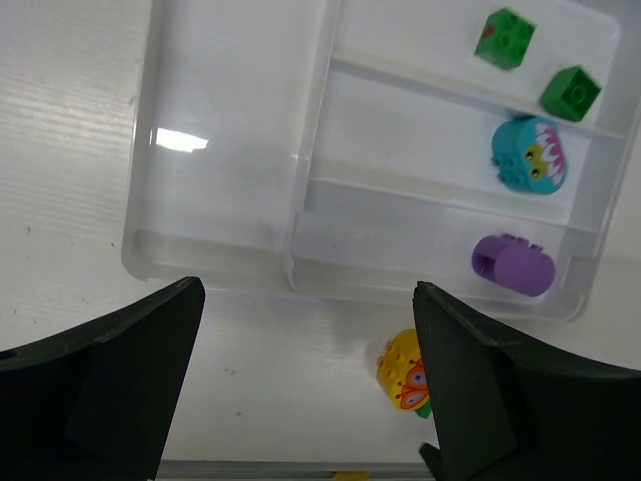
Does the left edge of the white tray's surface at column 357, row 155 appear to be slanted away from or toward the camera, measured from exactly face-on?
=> toward
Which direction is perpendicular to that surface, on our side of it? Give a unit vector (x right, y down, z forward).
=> (0.24, 0.19, -0.95)
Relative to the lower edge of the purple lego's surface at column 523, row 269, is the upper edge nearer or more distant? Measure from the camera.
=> nearer
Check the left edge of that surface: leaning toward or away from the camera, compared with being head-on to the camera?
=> toward
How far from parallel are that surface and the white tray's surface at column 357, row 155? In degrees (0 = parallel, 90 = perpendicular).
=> 1 deg
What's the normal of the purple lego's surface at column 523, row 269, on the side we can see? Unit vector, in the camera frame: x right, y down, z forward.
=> (0.23, 0.19, -0.95)
